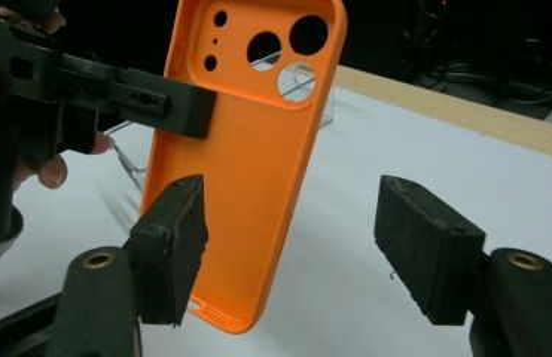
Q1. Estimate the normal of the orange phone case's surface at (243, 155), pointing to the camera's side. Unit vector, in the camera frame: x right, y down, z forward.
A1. x=-0.36, y=0.08, z=-0.93

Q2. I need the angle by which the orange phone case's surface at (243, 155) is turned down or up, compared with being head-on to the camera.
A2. 1° down.

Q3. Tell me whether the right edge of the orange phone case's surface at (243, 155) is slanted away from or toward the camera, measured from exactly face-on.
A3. Toward.

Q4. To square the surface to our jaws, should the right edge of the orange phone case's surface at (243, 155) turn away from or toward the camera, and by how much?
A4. Turn it 24° away from the camera.

